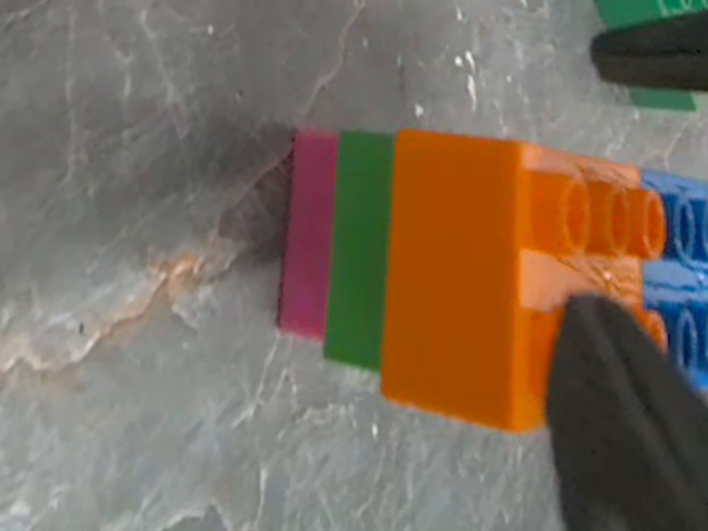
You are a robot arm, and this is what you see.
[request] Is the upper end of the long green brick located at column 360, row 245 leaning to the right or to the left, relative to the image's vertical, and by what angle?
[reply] to the right by 3°
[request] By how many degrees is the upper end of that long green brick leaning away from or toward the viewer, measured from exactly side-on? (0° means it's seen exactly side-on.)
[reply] toward the viewer by 19°
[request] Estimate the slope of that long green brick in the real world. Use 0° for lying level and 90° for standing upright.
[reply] 8°
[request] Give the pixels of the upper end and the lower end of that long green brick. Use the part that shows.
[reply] column 367, row 132 and column 352, row 367
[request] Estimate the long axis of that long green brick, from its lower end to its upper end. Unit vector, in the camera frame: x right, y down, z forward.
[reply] x=0.09, y=-0.94, z=-0.34
